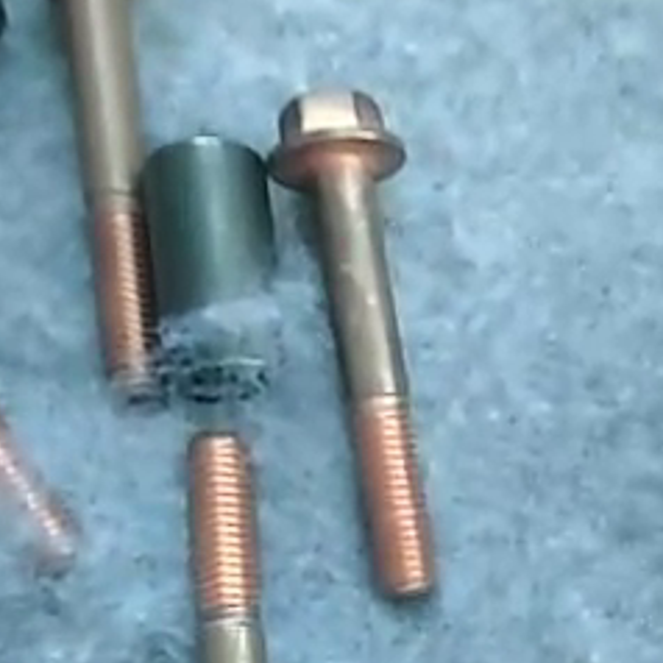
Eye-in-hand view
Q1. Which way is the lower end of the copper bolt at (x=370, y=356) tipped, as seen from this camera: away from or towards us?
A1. Towards us

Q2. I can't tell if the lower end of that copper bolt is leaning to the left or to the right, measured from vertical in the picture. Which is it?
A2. To the right

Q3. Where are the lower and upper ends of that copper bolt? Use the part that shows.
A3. (x=410, y=598) and (x=327, y=91)

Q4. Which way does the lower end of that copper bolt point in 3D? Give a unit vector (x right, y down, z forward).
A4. x=0.14, y=0.96, z=-0.26

